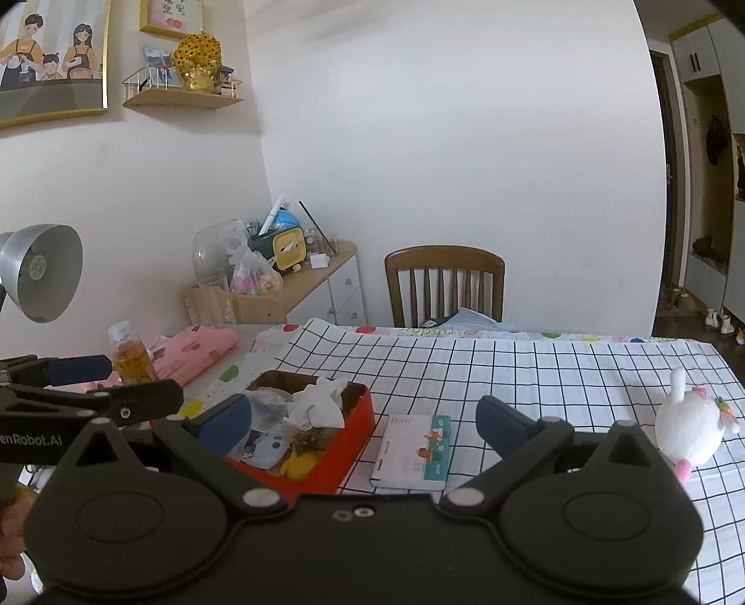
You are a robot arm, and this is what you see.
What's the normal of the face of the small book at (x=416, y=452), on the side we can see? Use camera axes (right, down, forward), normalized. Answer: x=-0.12, y=-0.93, z=-0.36
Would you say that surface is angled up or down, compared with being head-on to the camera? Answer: Up.
